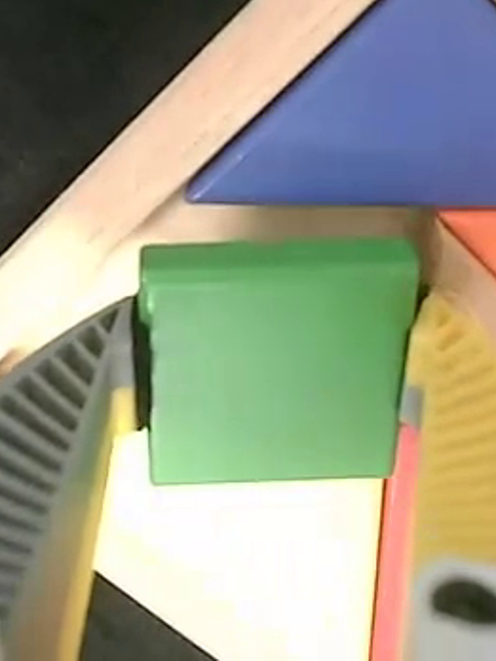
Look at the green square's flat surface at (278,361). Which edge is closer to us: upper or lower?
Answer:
The upper edge.
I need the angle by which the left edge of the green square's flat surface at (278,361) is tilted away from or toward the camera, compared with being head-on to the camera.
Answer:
Toward the camera by 7 deg.
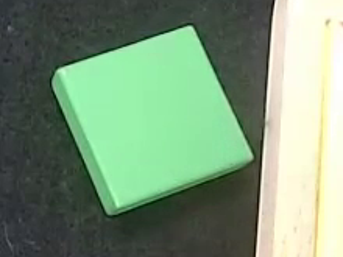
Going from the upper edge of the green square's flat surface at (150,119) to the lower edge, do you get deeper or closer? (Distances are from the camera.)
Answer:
Closer.
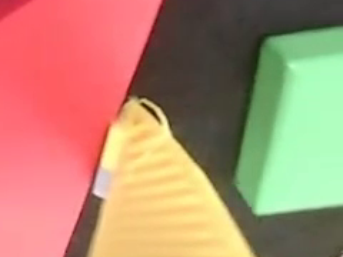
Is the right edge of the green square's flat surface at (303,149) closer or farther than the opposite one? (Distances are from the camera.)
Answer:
Farther.
